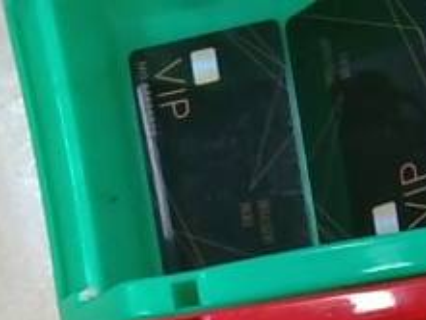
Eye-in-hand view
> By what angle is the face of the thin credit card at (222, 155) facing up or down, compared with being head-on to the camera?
up by 15 degrees
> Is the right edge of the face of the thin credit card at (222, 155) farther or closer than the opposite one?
closer
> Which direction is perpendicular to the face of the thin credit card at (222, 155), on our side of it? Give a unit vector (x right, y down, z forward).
x=-0.26, y=-0.25, z=-0.93
